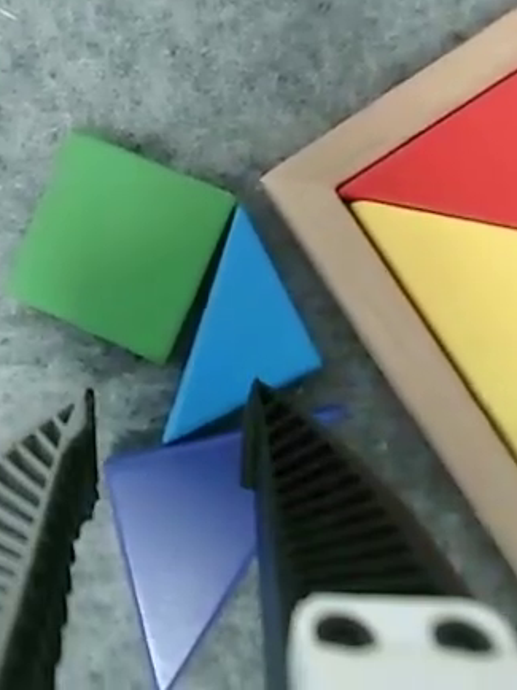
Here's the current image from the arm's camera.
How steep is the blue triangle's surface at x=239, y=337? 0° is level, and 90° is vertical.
3°.
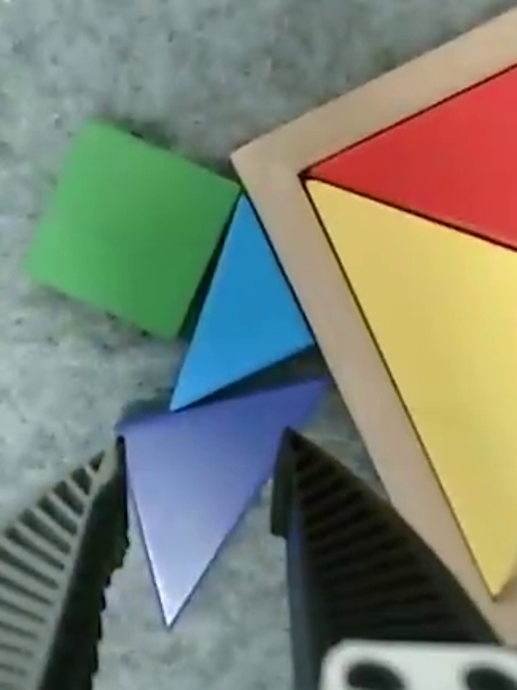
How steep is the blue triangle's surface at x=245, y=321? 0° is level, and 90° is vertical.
1°.
